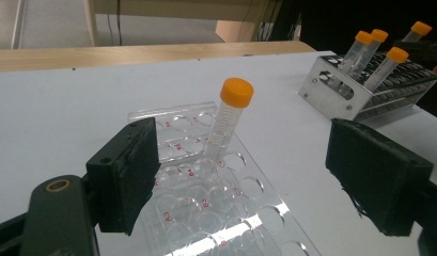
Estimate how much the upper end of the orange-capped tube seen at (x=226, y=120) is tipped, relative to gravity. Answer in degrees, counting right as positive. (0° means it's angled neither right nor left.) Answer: 3
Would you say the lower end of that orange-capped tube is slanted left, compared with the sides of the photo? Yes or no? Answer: yes
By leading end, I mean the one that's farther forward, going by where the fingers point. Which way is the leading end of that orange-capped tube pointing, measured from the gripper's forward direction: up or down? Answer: down
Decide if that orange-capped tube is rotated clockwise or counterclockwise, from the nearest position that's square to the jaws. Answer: clockwise
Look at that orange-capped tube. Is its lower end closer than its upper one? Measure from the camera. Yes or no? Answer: no
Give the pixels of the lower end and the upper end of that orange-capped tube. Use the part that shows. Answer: (x=211, y=160) and (x=242, y=79)
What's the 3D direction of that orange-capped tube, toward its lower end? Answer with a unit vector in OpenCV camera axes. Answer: x=-0.27, y=0.74, z=0.62
